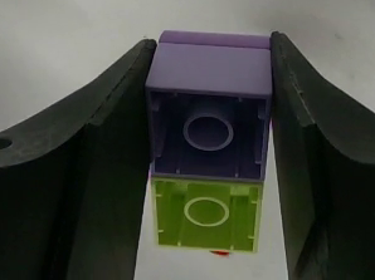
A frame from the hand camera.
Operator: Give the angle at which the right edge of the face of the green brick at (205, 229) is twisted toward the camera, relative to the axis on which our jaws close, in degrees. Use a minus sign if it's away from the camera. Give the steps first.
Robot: Normal (right, down, forward): [-0.18, 0.63, -0.76]
Line between the fingertips: [1.00, 0.00, -0.09]
Result: 6
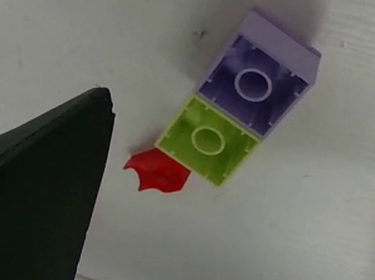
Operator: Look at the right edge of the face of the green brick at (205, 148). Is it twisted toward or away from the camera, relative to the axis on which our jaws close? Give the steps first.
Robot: Normal (right, down, forward): [-0.36, 0.50, -0.78]
Line between the fingertips: [0.99, 0.01, -0.16]
Result: Toward.
